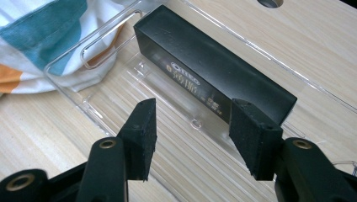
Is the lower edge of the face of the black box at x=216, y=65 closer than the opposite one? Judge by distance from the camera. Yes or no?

Yes

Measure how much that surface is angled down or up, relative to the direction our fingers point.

Up by 38°

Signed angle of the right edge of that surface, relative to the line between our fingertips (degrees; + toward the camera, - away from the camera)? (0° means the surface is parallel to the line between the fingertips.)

-1

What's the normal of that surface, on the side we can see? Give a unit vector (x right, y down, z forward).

[0.02, -0.35, -0.94]

